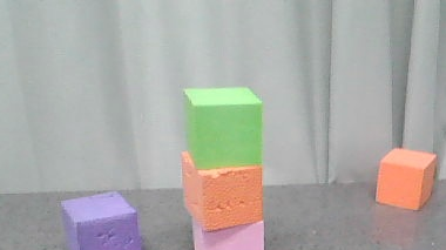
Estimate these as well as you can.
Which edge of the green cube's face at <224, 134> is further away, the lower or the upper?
The lower edge
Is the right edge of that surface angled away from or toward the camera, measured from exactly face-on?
Away from the camera
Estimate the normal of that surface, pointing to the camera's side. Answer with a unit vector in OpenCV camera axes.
x=0.16, y=0.32, z=-0.93
